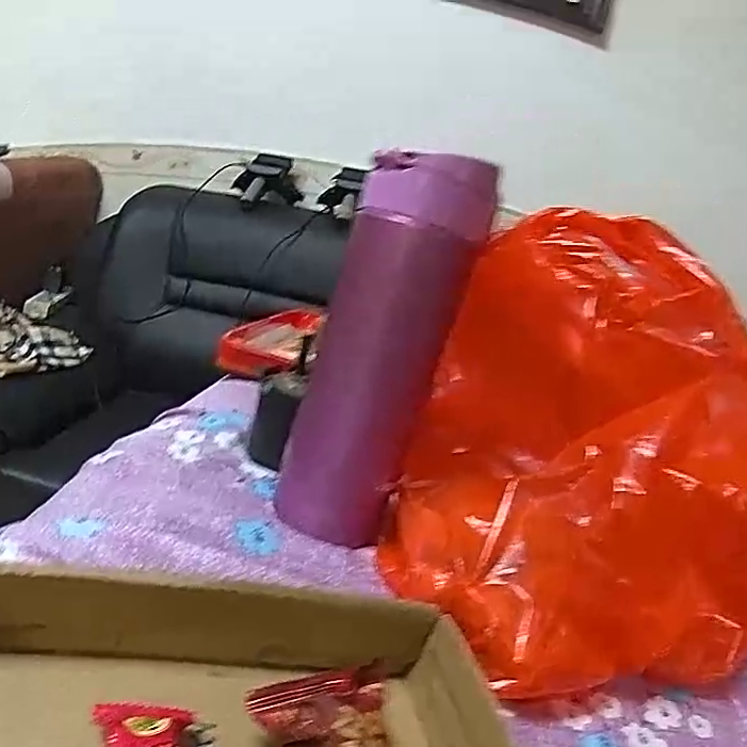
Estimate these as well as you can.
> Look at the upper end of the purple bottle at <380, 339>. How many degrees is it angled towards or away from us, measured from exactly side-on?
4 degrees towards
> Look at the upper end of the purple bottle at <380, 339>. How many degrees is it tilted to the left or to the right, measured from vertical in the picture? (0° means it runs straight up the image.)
18 degrees right
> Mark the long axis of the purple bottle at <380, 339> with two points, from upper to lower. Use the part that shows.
<441, 145> and <316, 537>
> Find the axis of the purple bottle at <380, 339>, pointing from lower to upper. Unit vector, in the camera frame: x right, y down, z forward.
x=0.31, y=-0.94, z=-0.12
